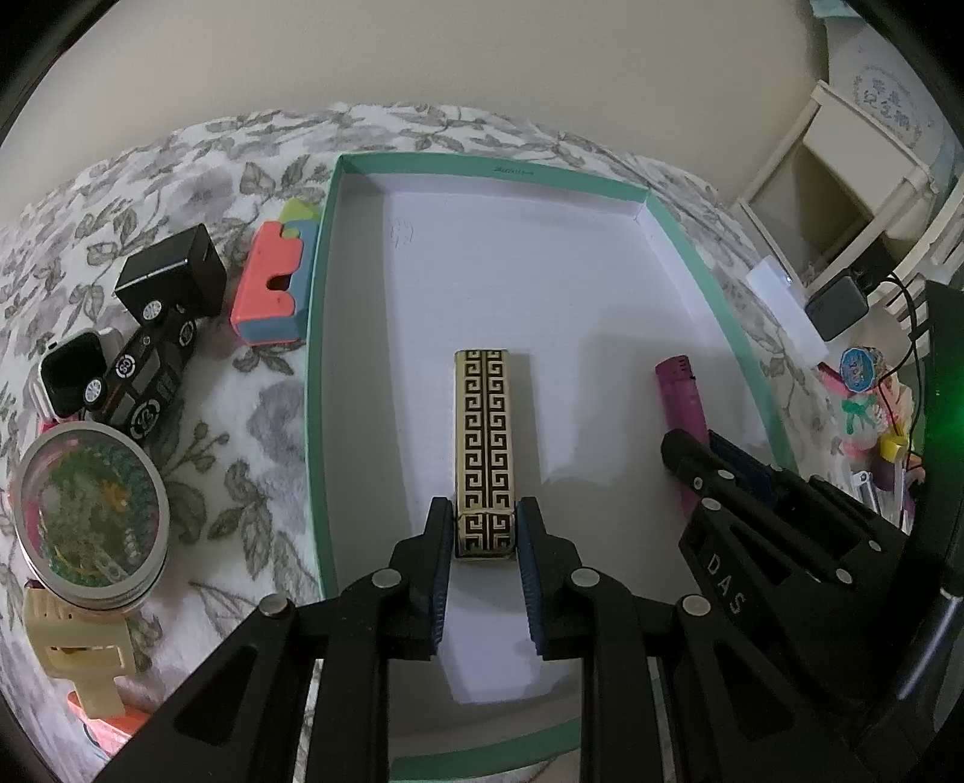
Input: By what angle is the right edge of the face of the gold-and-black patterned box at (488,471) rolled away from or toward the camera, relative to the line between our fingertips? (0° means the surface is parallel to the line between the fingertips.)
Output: 5° away.
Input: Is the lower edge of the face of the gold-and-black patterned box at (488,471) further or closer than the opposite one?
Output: Closer.
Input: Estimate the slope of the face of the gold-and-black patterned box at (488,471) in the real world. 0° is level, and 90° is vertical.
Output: 7°.
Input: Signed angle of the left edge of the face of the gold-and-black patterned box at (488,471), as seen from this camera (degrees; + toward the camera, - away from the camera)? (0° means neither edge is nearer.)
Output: 7
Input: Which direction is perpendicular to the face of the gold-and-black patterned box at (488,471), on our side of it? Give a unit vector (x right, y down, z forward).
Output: [0.10, -0.48, -0.87]
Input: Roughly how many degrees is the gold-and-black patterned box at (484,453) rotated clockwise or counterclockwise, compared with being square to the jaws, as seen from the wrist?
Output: 2° counterclockwise.
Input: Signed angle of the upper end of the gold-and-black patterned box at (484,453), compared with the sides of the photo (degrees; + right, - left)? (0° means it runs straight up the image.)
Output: -2
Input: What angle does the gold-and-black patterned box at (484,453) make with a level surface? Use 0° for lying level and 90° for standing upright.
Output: 1°.
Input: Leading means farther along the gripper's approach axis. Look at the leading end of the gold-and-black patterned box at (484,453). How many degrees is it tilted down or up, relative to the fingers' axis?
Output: 50° up.
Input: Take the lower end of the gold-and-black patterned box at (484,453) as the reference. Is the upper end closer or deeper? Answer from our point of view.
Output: Deeper.
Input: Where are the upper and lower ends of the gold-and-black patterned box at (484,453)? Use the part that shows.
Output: (481,349) and (487,558)
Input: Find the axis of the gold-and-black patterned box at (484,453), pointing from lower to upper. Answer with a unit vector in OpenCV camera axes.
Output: [-0.03, -0.88, 0.47]
